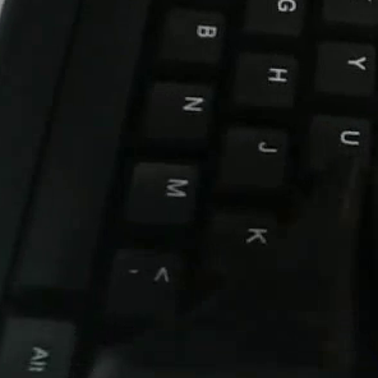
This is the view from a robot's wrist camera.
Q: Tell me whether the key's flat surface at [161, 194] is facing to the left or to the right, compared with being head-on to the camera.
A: to the left
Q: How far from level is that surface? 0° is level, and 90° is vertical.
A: 1°
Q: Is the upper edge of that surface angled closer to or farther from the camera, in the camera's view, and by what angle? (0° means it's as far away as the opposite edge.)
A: 8° farther from the camera
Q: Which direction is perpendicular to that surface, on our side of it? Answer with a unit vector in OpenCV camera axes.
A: [-0.18, -0.14, -0.97]
